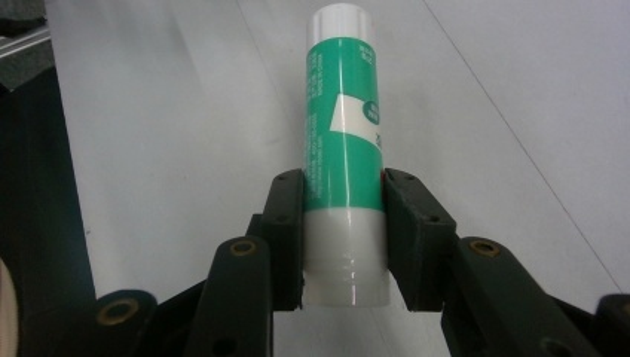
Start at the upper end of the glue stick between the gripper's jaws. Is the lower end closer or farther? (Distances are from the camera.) Closer.
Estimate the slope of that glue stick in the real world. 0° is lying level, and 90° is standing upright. 2 degrees.
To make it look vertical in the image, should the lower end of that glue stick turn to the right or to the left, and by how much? Turn it 1 degree to the left.
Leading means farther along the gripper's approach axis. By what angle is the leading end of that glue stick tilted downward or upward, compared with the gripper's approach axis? 53 degrees upward.
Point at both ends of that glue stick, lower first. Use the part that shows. (346, 305) and (340, 3)
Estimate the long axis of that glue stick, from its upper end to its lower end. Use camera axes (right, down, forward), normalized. [-0.01, 0.95, -0.32]
